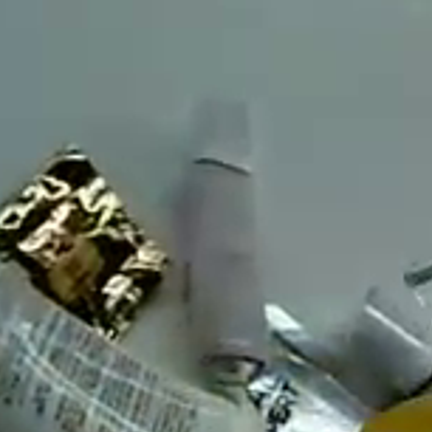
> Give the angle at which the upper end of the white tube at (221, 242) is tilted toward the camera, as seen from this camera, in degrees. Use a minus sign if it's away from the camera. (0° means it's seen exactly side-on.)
-37
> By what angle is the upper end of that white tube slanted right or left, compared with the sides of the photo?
1 degree left
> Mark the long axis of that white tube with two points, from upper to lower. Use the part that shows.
(226, 101) and (232, 383)
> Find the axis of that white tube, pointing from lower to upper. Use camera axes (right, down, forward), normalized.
[0.02, -0.79, 0.61]
